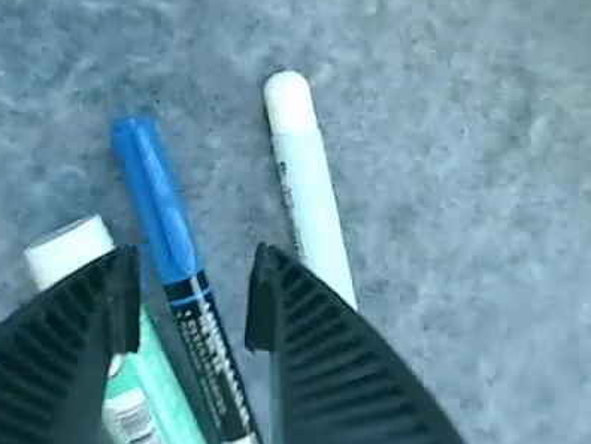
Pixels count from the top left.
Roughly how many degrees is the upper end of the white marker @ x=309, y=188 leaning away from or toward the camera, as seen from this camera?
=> Toward by 4 degrees.
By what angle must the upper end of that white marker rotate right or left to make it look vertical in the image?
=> Turn it right by 13 degrees.
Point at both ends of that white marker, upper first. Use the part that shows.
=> x=281, y=72 and x=338, y=310
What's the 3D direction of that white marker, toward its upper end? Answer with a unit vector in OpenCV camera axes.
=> (-0.22, -0.97, -0.11)
